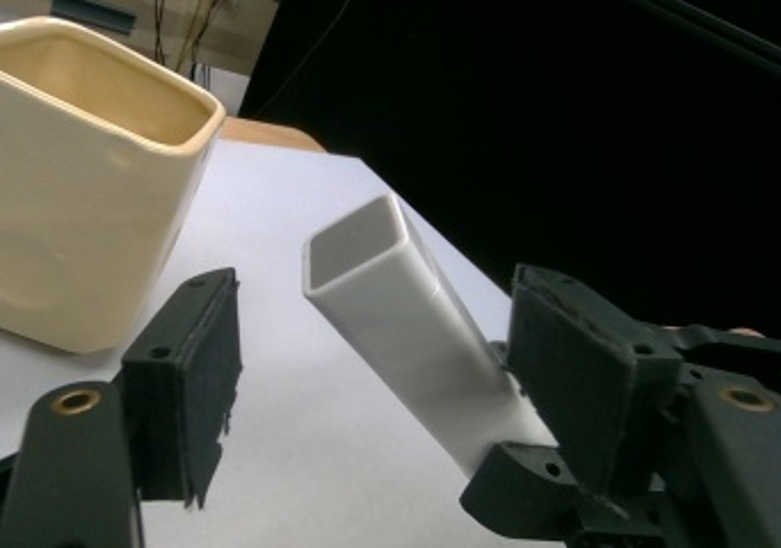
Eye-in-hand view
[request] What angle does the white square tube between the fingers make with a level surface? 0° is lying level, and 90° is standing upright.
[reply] 28 degrees
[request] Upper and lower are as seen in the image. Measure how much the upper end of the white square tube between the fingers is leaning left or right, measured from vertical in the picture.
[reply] 37 degrees left
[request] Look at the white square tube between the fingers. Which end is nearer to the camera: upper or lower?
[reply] upper
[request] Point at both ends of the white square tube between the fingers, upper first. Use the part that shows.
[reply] x=330, y=223 and x=515, y=467
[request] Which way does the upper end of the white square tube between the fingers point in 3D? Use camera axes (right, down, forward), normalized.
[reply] [-0.50, -0.69, -0.52]
